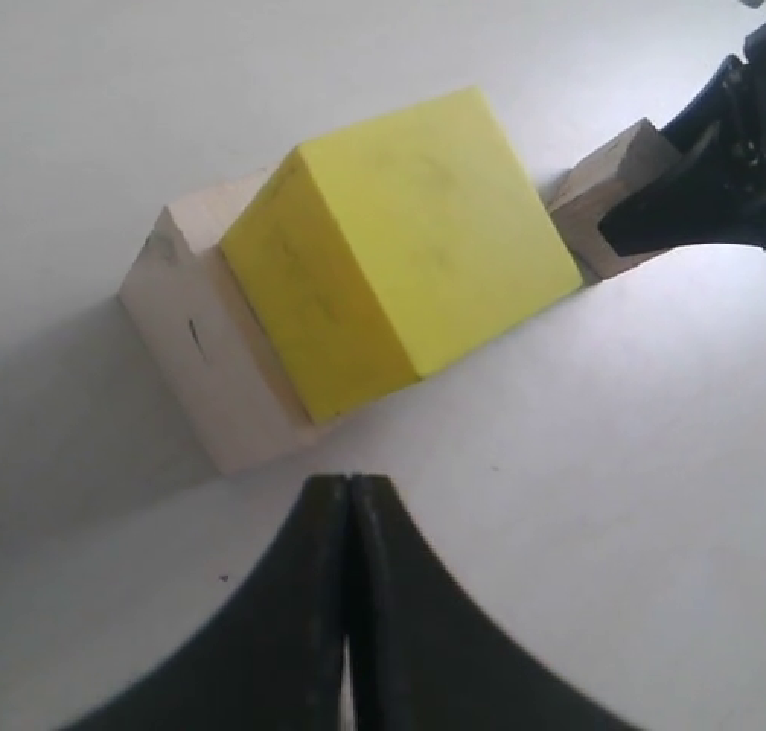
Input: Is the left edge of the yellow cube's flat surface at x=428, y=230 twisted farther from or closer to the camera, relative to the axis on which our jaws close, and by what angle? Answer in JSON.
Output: {"direction": "closer", "degrees": 25}
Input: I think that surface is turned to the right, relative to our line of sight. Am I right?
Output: Yes
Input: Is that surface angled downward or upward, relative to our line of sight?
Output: Up
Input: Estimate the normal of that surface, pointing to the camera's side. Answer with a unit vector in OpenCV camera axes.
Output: (0.47, -0.22, -0.86)
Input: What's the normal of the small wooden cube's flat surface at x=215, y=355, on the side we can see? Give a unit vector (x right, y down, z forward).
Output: (-0.72, 0.44, -0.53)
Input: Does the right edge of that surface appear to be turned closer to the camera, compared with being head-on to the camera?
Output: Yes
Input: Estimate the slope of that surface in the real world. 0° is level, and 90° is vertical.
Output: 90°
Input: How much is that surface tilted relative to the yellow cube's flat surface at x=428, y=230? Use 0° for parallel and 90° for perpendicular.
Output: 89°
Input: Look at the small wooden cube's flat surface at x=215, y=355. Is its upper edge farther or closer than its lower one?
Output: Closer
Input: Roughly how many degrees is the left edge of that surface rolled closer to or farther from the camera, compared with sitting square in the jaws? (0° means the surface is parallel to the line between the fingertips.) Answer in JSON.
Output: {"direction": "farther", "degrees": 48}
